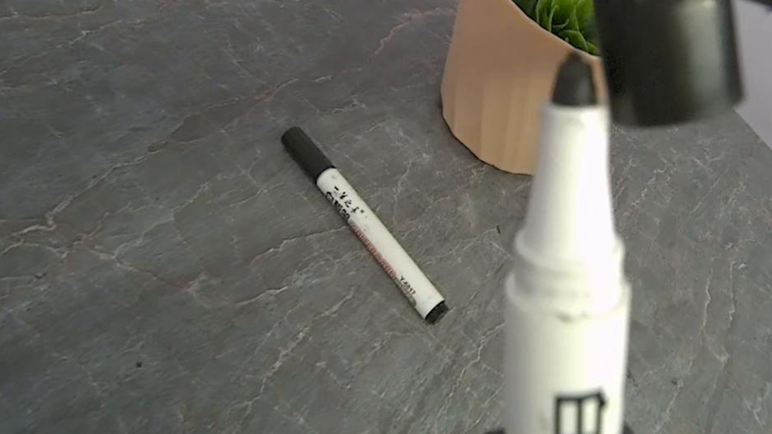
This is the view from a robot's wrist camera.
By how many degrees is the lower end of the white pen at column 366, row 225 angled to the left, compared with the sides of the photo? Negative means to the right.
-39
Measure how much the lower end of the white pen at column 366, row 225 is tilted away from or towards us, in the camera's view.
towards by 21 degrees
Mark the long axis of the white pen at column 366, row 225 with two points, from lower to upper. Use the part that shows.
column 441, row 316 and column 288, row 130
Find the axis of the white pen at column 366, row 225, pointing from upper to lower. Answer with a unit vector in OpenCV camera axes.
[0.62, 0.71, -0.33]
